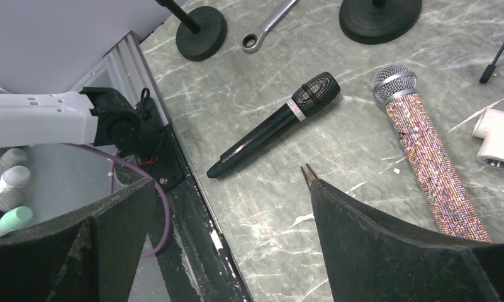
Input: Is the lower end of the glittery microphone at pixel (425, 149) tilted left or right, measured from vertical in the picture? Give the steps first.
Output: Ends: lower (469, 245); upper (386, 66)
Result: Right.
